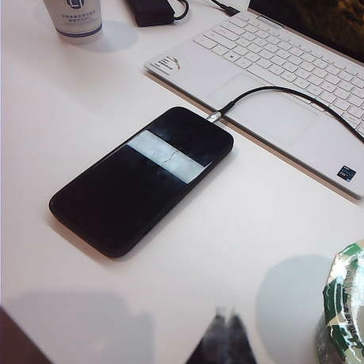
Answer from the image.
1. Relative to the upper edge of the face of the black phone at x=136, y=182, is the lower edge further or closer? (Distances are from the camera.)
Closer
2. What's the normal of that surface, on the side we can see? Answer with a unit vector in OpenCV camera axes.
[-0.04, -0.60, -0.80]
